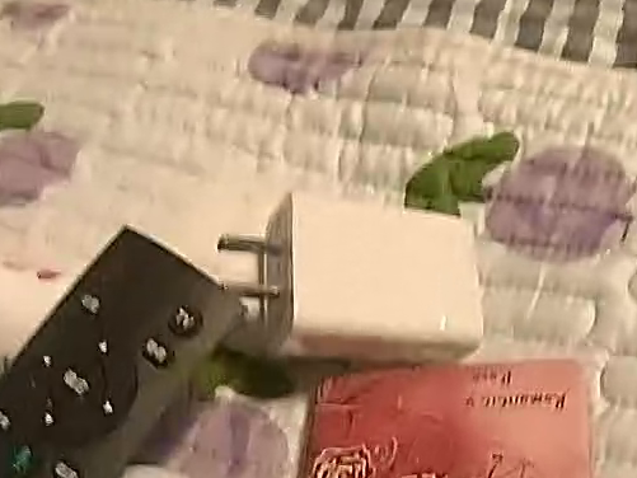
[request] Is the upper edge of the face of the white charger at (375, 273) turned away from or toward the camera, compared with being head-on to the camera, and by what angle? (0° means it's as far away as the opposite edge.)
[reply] 29° away
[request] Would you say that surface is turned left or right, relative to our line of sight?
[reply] right
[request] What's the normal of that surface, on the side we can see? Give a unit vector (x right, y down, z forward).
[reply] [0.34, -0.48, -0.81]
